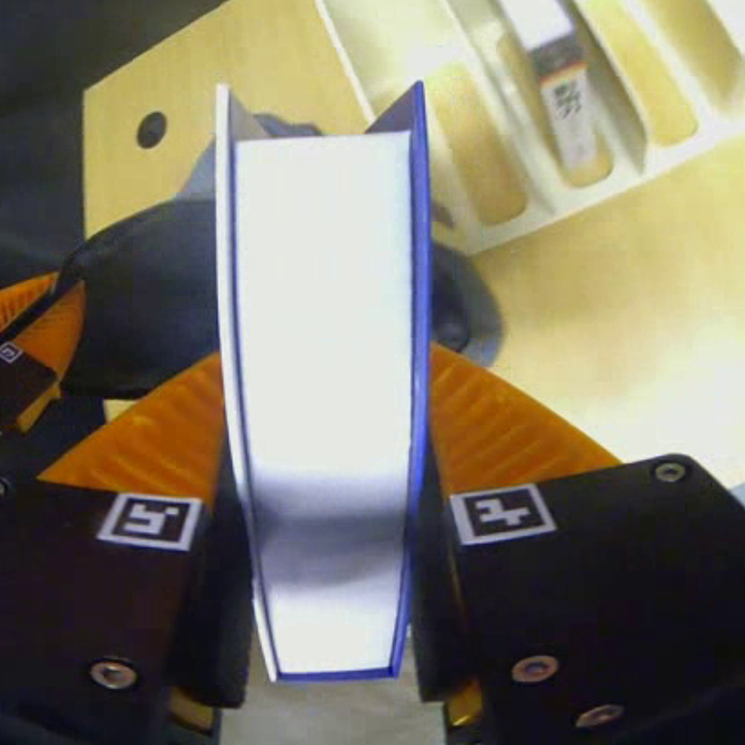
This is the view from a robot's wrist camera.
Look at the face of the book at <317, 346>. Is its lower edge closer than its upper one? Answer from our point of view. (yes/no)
no
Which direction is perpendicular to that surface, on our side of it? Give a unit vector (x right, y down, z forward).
(0.06, 0.29, -0.96)
